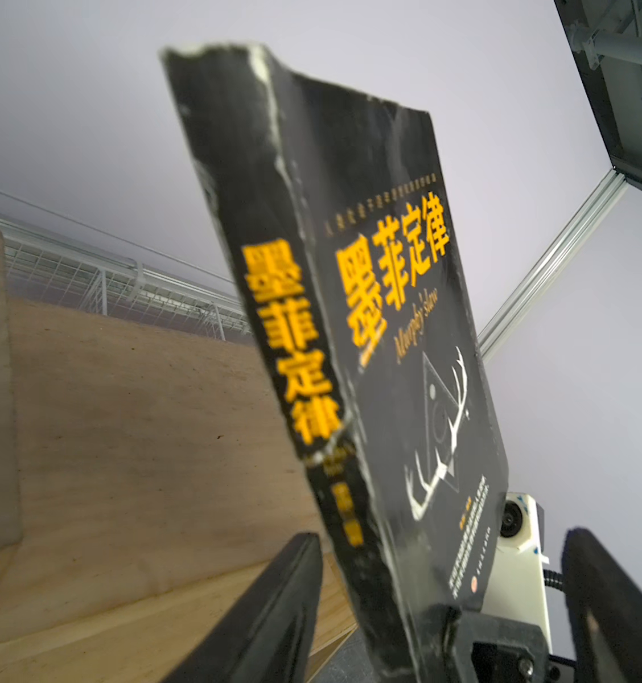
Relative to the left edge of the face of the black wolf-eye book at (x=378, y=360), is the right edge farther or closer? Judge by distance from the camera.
Farther
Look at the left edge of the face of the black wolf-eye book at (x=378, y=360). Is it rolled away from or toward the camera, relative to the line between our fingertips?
Toward
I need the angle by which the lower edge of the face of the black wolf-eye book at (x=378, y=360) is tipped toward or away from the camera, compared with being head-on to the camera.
5° toward
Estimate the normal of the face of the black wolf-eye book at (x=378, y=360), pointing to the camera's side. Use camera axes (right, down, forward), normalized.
(0.82, -0.06, -0.57)
